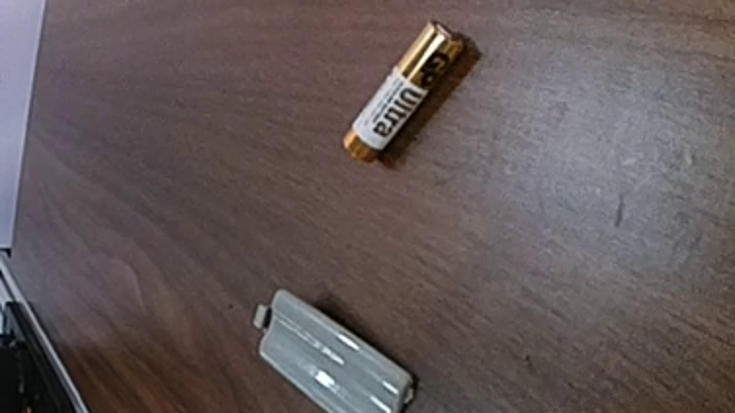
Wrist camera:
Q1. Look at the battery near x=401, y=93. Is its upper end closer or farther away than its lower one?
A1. Closer

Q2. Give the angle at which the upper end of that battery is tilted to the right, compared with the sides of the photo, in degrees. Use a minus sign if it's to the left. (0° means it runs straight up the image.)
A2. 37

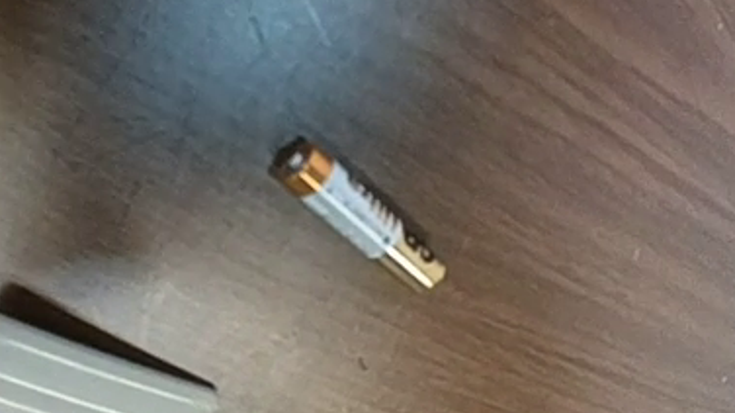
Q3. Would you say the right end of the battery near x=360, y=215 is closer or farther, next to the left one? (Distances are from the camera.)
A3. Farther

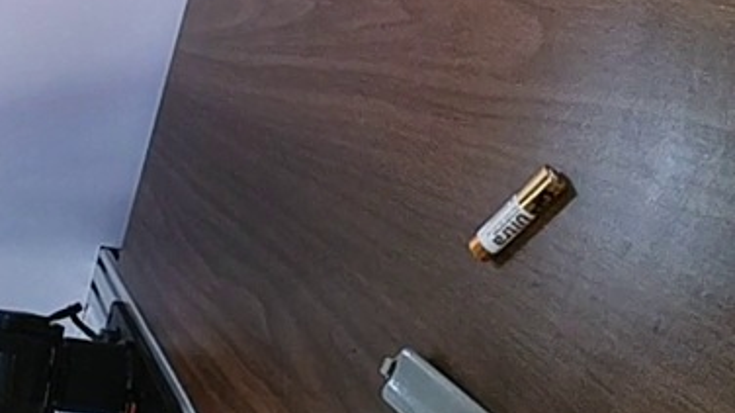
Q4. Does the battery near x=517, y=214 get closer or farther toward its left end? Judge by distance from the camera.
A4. Farther

